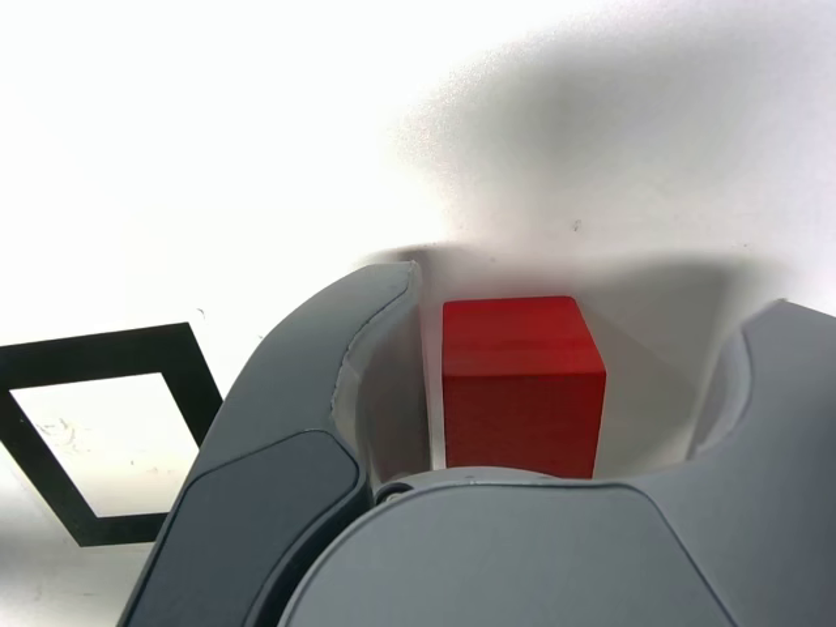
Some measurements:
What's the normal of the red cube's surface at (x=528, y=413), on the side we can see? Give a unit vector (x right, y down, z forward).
[-0.05, 0.44, -0.90]
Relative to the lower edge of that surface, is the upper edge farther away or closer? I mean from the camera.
closer
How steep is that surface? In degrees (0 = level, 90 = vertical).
3 degrees
